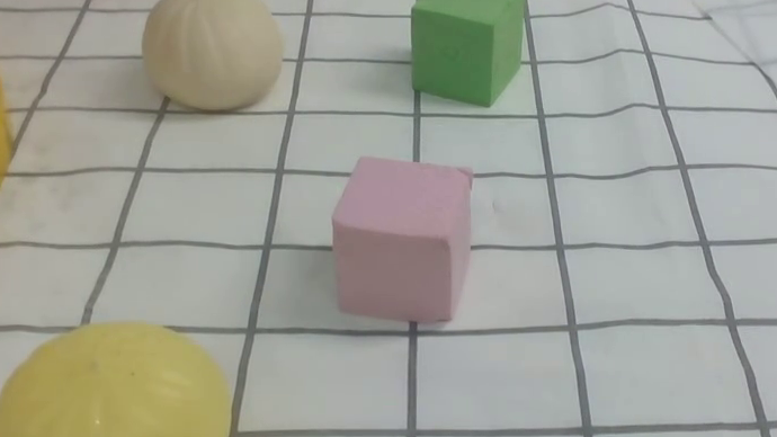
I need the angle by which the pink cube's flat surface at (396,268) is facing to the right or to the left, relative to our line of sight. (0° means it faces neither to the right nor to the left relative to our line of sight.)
Left by 14°

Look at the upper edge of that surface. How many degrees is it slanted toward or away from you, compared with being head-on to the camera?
Toward by 39°

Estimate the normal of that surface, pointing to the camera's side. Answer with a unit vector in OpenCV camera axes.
x=-0.20, y=0.58, z=-0.79

